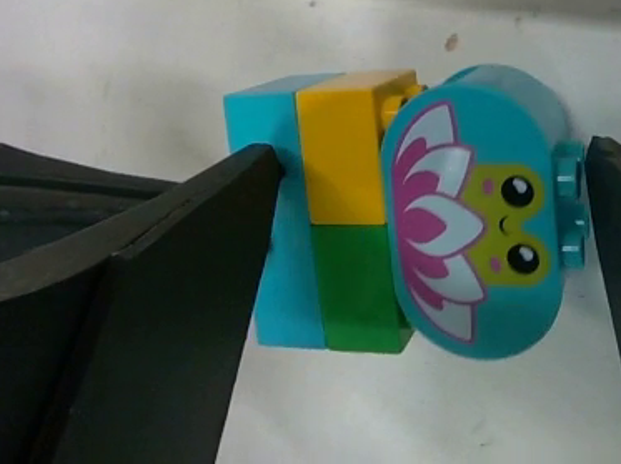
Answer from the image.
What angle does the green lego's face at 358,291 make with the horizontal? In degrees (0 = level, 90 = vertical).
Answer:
23°.
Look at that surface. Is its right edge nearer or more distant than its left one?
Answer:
Nearer.
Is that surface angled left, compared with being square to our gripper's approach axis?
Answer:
Yes.
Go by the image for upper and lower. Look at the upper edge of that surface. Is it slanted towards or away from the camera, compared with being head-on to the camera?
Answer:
Towards the camera.
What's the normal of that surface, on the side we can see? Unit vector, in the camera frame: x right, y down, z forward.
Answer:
[-0.51, 0.36, -0.78]
